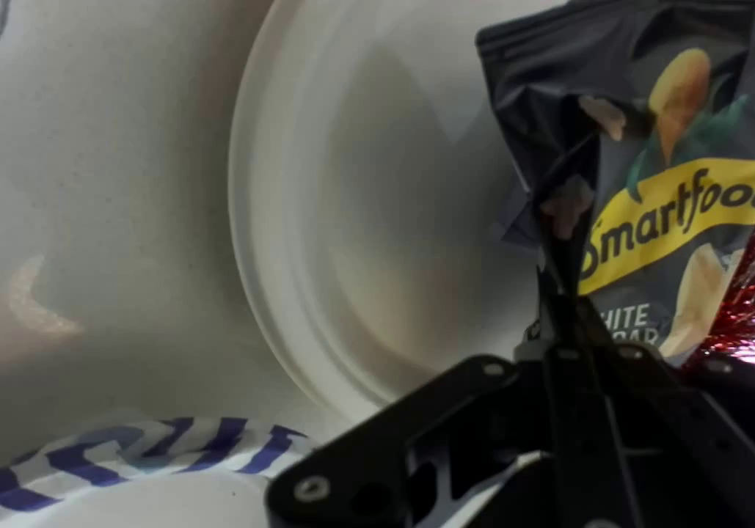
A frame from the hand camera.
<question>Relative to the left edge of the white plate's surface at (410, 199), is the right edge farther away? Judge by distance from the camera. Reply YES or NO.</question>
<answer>YES</answer>
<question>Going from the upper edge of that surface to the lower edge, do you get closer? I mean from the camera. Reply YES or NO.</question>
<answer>NO</answer>
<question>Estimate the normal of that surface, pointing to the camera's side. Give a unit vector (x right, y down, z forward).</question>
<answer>(0.41, 0.30, -0.86)</answer>
